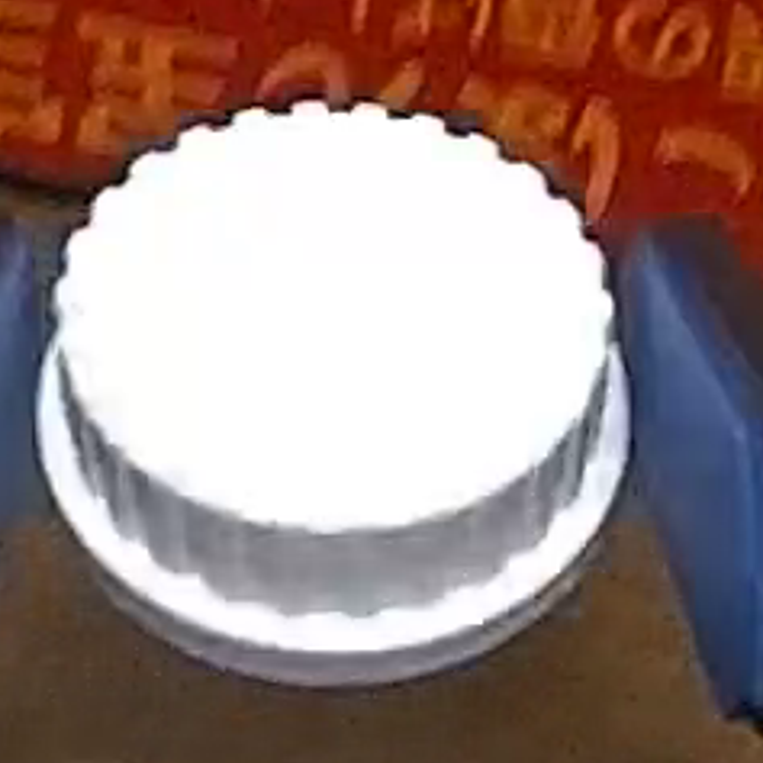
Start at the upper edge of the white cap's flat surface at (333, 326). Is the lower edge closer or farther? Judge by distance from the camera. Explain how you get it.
Normal (right, down, forward): (0.05, -0.61, -0.79)
Result: Closer
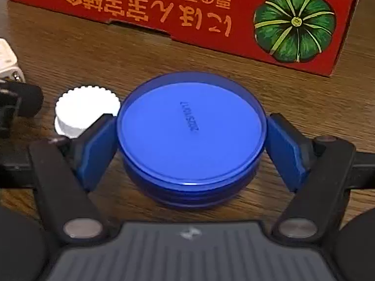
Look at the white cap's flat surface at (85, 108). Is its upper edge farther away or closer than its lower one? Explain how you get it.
Normal (right, down, forward): (0.05, -0.72, -0.69)
Result: Farther away
